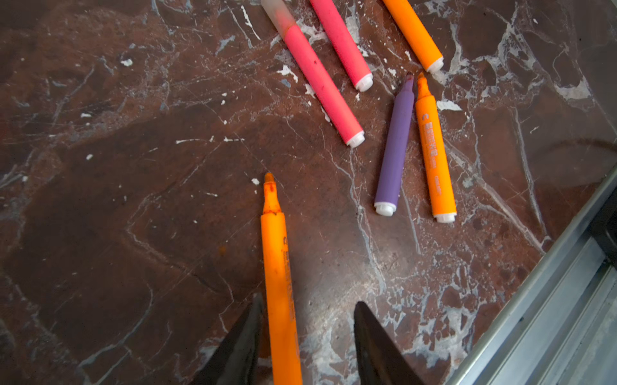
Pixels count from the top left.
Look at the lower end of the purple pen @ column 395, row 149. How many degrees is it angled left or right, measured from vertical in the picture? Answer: 10 degrees left
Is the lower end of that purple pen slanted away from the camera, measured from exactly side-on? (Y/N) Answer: N
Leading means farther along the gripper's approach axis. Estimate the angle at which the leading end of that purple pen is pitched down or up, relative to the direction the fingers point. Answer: 46 degrees up
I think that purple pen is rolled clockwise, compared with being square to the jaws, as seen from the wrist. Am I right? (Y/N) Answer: Y
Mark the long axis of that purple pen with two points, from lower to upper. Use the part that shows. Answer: column 383, row 215 and column 409, row 74
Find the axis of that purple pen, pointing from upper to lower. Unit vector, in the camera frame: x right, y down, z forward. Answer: x=-0.29, y=0.91, z=-0.29
